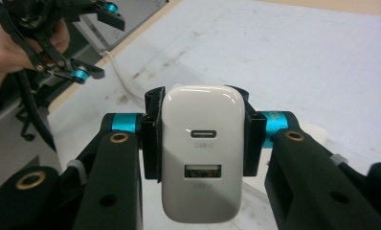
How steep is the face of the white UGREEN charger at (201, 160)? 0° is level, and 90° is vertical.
46°
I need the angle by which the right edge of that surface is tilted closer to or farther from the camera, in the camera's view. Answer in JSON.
{"direction": "farther", "degrees": 3}
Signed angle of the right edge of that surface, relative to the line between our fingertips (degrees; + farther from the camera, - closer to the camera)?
-4
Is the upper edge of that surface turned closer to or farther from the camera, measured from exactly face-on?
Closer
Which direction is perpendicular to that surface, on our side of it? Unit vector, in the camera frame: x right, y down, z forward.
x=0.00, y=0.08, z=-1.00
